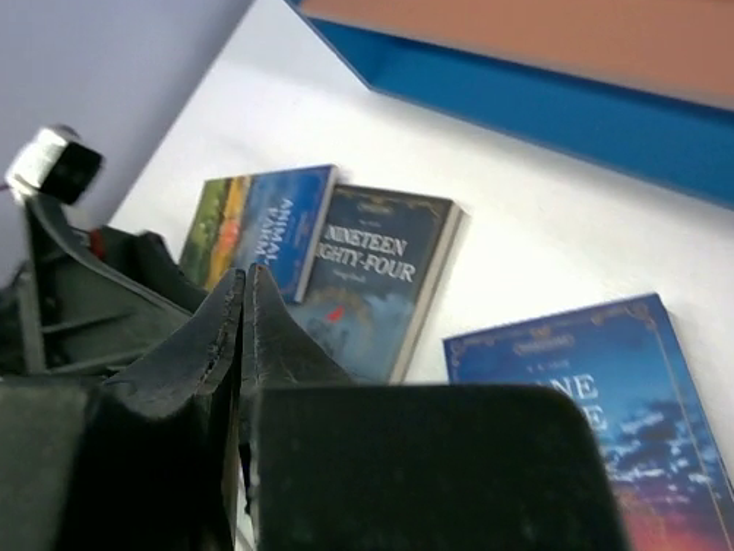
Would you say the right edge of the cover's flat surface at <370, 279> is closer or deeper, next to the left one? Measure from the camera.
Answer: closer
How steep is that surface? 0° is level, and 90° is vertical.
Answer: 2 deg
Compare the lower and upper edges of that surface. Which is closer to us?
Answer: lower
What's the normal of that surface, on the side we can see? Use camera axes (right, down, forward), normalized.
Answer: x=-0.50, y=-0.31, z=-0.81
